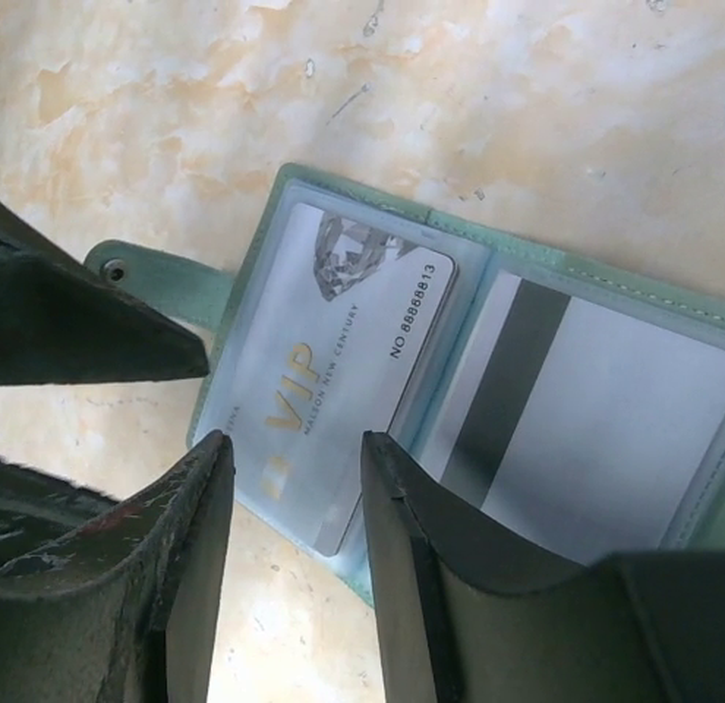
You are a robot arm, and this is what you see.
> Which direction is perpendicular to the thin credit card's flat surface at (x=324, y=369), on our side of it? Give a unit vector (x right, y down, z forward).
(-0.55, -0.07, -0.83)
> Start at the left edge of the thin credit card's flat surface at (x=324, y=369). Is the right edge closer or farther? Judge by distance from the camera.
Closer.
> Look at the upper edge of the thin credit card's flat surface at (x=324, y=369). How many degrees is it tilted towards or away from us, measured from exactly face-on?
3 deg away.
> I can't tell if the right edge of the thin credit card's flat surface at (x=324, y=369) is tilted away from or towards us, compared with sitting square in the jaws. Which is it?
Towards.
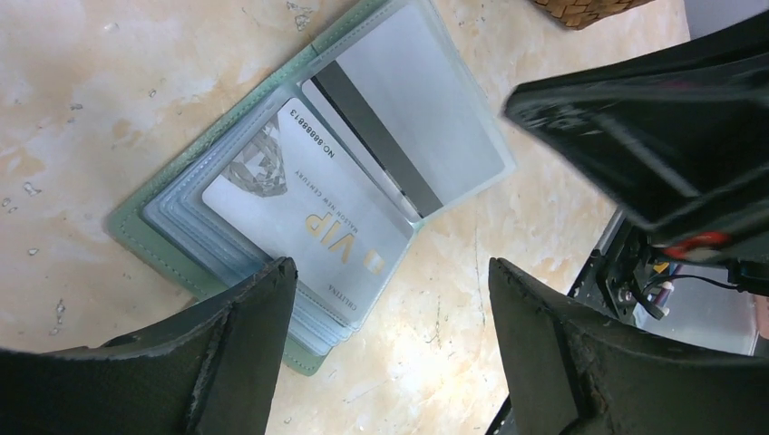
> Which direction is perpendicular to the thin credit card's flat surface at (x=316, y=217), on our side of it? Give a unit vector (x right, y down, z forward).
(0.59, 0.04, -0.81)
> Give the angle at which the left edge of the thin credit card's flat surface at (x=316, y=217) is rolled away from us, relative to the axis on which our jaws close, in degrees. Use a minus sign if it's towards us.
-37
